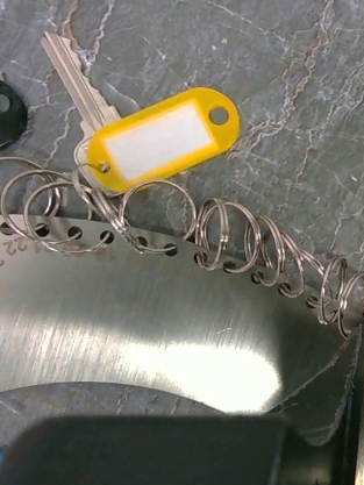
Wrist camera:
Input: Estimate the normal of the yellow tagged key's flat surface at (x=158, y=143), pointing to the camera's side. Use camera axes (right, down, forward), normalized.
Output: (-0.25, 0.02, -0.97)
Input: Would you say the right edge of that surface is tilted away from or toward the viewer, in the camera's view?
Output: toward
